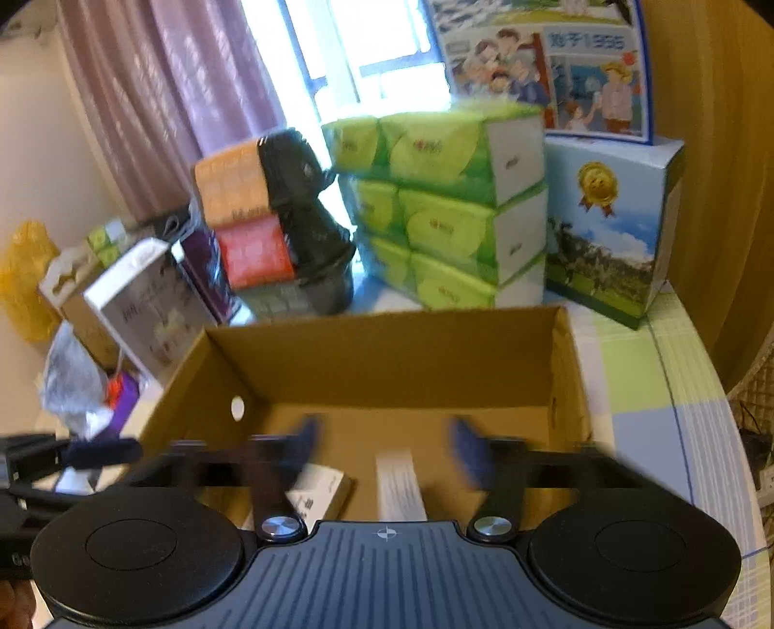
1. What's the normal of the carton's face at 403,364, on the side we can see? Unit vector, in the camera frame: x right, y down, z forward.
x=-0.18, y=0.65, z=-0.74
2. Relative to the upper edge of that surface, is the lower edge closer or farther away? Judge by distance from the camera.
farther away
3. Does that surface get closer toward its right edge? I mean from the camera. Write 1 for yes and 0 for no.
1
